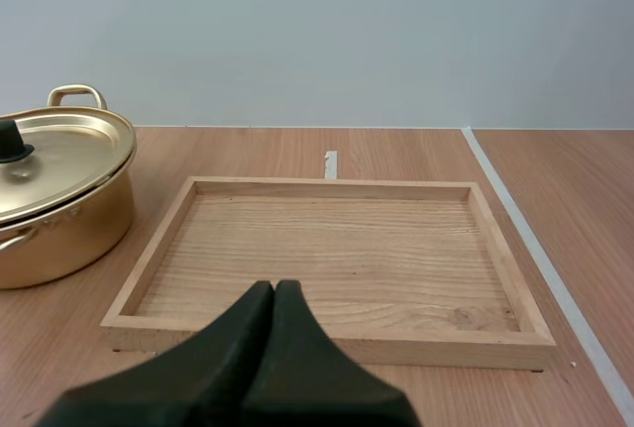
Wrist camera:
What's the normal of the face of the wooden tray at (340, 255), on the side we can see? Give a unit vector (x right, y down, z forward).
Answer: x=-0.02, y=-0.77, z=-0.64
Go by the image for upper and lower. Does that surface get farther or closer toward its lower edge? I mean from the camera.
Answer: closer
